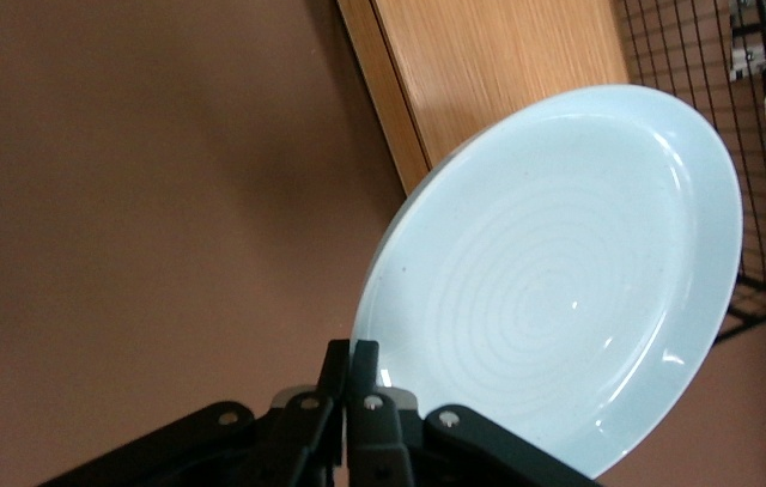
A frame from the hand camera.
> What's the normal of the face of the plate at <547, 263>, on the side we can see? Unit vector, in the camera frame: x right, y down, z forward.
(0.29, 0.44, -0.85)
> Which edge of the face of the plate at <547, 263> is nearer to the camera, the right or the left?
The left edge.
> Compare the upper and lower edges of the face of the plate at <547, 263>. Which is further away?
The lower edge.
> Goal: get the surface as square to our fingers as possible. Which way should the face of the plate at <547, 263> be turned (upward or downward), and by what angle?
Turn it upward by 16°.
